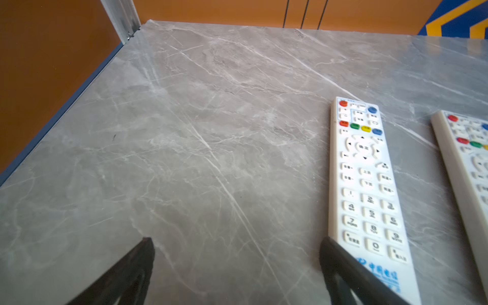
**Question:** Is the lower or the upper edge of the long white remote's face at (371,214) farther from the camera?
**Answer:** Upper

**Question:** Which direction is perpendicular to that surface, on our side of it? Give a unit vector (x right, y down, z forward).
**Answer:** x=-0.02, y=-0.58, z=-0.81

